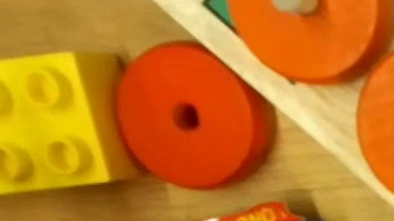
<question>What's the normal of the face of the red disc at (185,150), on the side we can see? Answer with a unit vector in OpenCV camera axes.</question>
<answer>x=-0.41, y=0.11, z=-0.90</answer>
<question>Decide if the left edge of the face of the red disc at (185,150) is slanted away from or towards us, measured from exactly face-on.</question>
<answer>Away</answer>
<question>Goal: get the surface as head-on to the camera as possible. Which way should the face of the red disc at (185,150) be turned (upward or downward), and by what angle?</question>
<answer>Turn it up by 10 degrees</answer>
